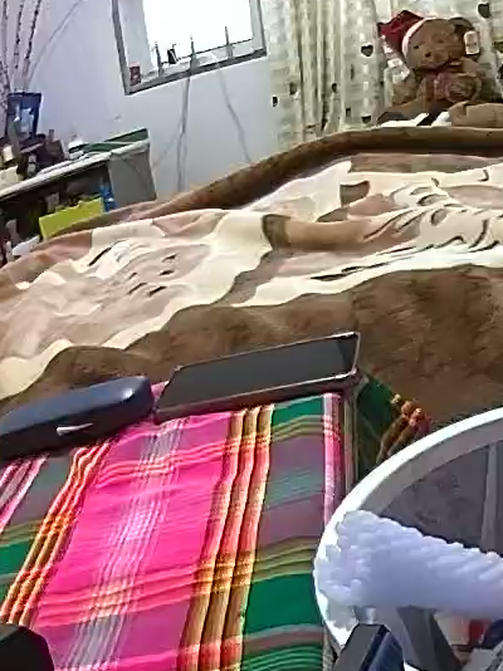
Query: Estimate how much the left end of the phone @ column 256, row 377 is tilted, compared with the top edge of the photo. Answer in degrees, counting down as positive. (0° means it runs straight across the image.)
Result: 11
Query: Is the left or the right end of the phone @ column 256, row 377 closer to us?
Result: Right.
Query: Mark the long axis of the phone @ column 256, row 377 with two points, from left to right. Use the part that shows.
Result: column 150, row 399 and column 362, row 357
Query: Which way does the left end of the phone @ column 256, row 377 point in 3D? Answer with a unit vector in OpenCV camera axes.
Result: (-0.94, 0.18, 0.29)
